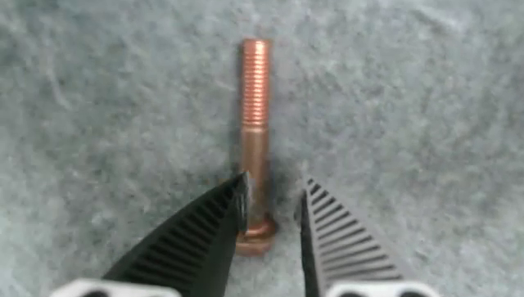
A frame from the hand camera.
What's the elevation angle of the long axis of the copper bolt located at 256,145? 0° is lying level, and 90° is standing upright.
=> 5 deg
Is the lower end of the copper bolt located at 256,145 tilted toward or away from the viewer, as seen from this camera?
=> away
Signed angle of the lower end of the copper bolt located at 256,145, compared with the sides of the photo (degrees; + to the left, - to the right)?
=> -2
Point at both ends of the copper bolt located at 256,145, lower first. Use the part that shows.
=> 261,254 and 252,38
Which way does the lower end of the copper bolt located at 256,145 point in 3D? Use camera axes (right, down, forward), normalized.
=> [0.04, 0.96, 0.27]
